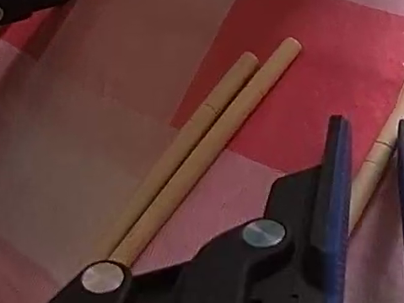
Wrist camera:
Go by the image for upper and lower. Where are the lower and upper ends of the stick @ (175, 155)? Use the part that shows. (99, 256) and (254, 54)
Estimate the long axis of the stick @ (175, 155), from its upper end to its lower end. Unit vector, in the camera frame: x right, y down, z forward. [-0.61, 0.79, -0.05]
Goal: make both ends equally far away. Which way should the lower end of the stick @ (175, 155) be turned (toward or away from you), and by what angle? turn it away from me by 1°
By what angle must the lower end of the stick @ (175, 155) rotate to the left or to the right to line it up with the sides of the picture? turn it right by 37°
